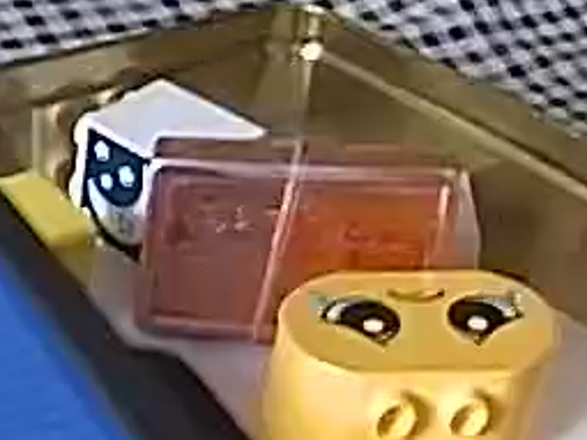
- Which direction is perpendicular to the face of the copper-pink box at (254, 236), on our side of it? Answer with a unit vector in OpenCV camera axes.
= x=-0.02, y=0.36, z=-0.93
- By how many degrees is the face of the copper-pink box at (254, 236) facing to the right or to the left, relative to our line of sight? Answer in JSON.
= {"direction": "left", "degrees": 3}
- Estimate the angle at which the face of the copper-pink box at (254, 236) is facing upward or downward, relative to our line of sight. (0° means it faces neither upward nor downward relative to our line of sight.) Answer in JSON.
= {"direction": "down", "degrees": 21}
